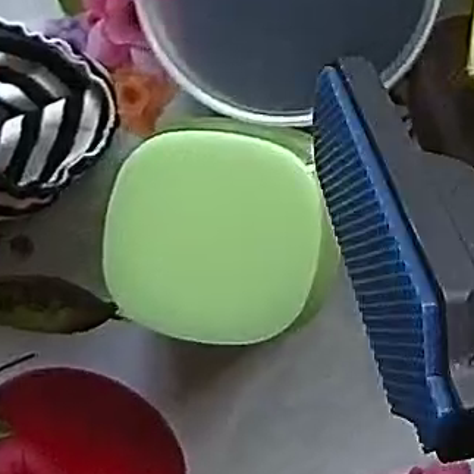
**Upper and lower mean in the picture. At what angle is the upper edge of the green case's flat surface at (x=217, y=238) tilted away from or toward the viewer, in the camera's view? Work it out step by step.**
Normal (right, down, forward): [-0.16, 0.10, -0.98]
Result: 6° toward

